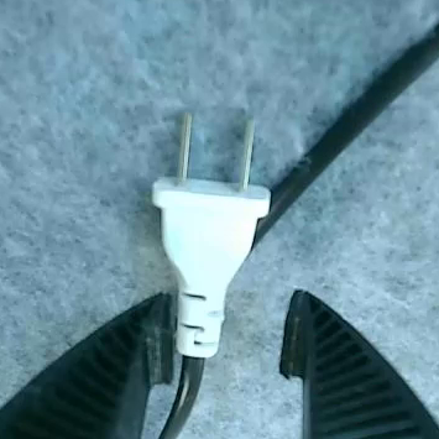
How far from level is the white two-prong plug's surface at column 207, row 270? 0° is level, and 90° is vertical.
3 degrees

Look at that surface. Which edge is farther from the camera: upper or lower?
Lower

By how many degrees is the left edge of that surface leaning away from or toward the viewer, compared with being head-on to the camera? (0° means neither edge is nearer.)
Away by 3 degrees

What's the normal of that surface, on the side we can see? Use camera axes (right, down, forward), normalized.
x=-0.02, y=0.41, z=-0.91

